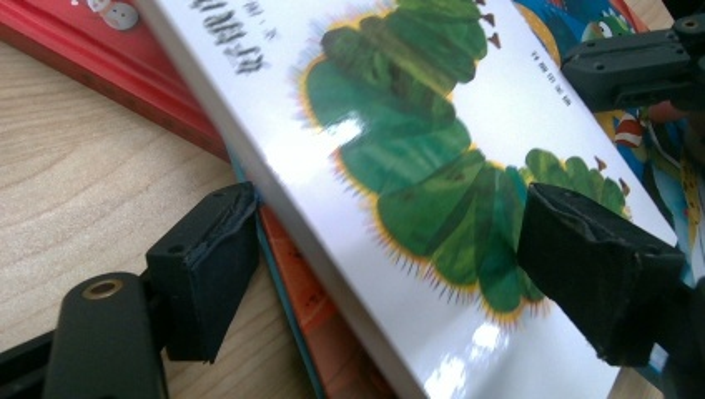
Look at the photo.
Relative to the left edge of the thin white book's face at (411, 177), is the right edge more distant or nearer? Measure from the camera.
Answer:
More distant.
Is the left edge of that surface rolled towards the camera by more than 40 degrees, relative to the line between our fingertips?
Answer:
No.
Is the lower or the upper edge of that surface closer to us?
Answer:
The lower edge.
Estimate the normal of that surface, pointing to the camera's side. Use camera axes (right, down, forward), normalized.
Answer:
[0.40, -0.27, -0.87]
